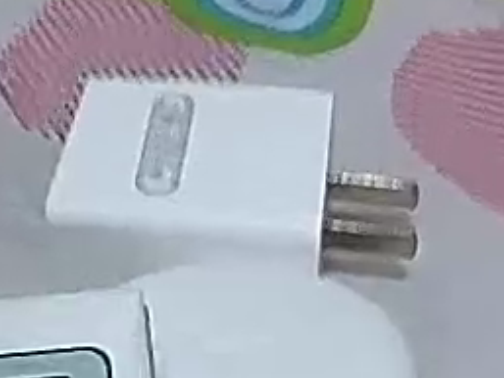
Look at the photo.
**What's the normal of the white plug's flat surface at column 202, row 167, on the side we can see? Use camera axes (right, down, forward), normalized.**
(-0.02, -0.73, -0.69)

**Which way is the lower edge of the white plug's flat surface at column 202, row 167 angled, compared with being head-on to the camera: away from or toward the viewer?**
Toward.

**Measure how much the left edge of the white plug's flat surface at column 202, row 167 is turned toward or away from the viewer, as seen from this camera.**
Away by 4 degrees.

